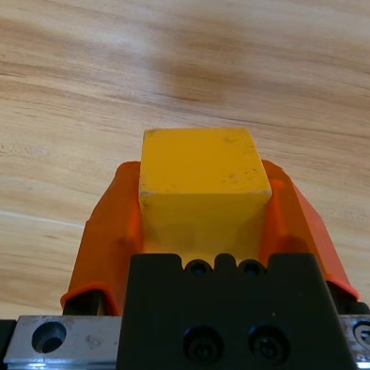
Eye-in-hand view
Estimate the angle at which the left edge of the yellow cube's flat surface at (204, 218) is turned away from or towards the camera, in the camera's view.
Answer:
towards the camera by 4 degrees
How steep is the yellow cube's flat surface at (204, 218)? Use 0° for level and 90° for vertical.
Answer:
5 degrees
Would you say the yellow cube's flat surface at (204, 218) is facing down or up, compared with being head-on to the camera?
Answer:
down
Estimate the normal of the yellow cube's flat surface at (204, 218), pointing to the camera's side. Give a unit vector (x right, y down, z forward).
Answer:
[0.01, 0.61, -0.80]
